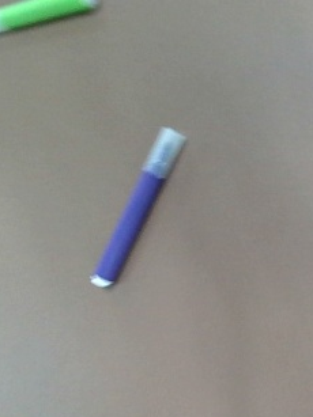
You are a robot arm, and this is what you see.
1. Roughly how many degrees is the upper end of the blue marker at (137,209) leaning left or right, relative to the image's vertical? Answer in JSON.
{"direction": "right", "degrees": 25}
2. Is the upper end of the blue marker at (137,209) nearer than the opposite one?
yes
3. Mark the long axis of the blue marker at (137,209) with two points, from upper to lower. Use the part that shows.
(174,130) and (100,287)
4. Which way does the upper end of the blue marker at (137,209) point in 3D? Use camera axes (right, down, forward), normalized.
x=0.44, y=-0.89, z=-0.12
